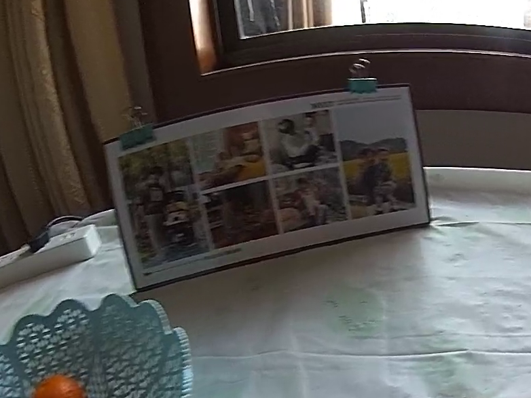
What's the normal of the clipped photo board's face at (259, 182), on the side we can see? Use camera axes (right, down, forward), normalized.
x=0.06, y=0.01, z=-1.00

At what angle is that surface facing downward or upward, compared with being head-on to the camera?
up by 2°

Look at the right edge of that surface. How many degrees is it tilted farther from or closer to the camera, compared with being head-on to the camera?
farther by 3°

